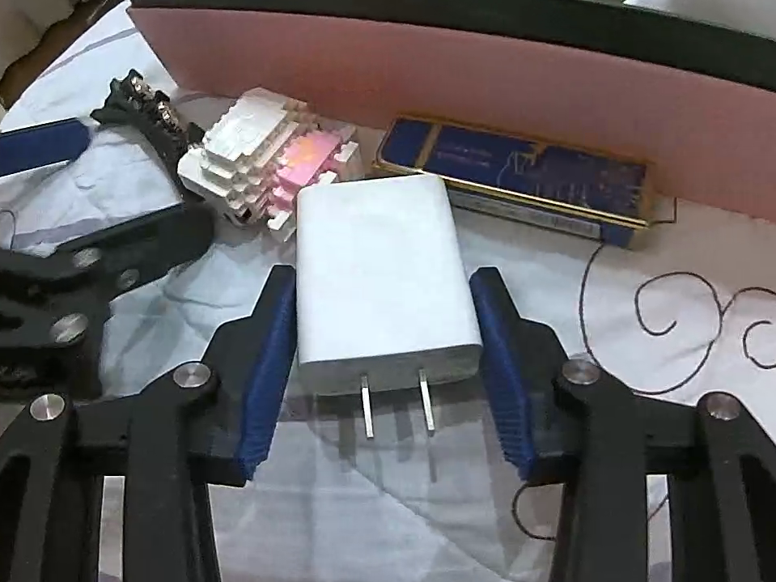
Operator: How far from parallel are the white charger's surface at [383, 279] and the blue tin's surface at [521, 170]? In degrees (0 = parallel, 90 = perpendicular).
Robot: 14°
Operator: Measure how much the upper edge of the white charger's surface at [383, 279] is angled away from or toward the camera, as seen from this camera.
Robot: 30° away
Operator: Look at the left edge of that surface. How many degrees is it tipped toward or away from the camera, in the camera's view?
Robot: 4° away
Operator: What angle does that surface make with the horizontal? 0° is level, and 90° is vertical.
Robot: 11°
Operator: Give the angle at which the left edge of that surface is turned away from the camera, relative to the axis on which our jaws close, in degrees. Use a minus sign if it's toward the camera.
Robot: 4
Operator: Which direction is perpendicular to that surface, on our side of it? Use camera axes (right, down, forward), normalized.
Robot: [-0.05, -0.48, -0.88]
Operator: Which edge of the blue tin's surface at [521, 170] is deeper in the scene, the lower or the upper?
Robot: upper
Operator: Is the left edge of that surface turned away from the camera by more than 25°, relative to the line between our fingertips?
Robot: no
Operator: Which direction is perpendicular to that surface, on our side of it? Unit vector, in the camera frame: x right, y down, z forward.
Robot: [-0.24, -0.32, -0.92]
